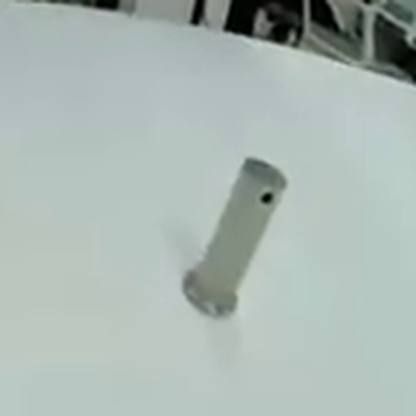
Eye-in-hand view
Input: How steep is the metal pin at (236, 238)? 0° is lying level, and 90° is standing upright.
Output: 90°.
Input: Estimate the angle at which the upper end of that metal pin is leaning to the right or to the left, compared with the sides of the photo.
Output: To the right by 25°.
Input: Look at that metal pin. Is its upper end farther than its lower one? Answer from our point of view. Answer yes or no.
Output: No.
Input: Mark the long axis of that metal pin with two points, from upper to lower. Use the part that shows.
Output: (268, 164) and (200, 311)
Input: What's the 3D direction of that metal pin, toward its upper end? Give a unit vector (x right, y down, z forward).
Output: [0.36, -0.79, -0.49]
